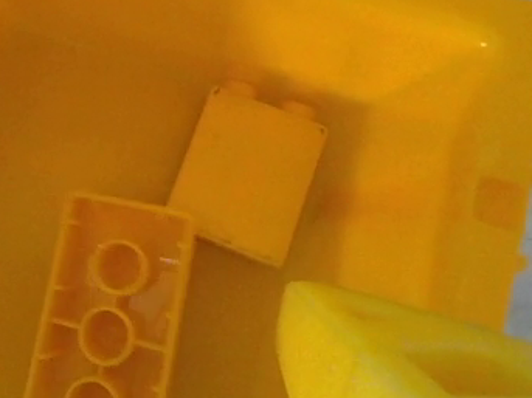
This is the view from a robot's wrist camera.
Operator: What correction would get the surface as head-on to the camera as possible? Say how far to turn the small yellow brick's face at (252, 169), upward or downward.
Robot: turn it 6° downward
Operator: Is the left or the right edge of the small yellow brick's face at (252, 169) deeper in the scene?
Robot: the right edge
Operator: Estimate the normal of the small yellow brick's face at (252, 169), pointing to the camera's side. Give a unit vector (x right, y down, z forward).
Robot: (0.19, -0.06, -0.98)
